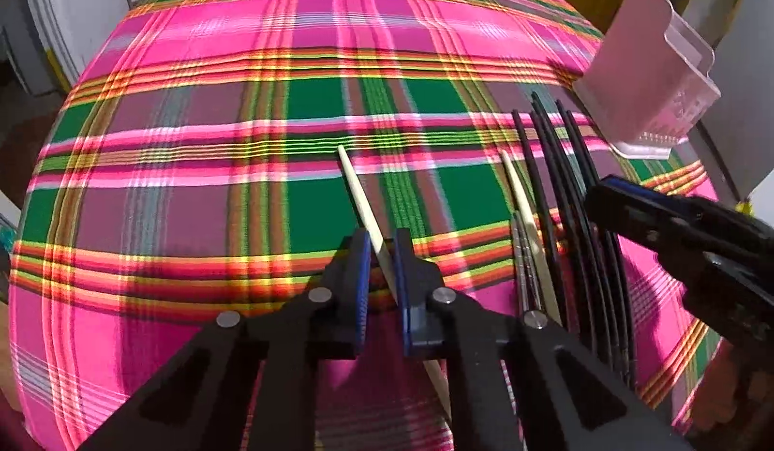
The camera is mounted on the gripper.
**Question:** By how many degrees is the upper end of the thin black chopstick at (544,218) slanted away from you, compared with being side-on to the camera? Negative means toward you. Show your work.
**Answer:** Ends: upper (513,110); lower (562,328)
Axis, lower to upper (right, down, forward): (0.01, -0.92, 0.39)
Result: 23

